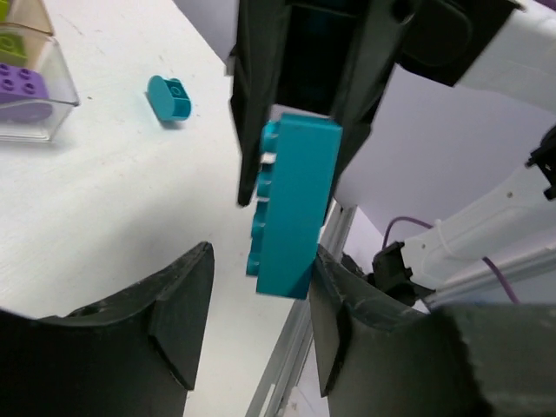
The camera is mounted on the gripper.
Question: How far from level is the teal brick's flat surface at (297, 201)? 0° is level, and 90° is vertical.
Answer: 66°

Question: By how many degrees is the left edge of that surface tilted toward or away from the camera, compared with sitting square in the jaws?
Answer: 1° toward

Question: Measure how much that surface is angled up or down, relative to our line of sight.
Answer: 16° down

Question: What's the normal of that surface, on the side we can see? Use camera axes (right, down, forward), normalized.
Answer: (0.03, 0.30, -0.95)

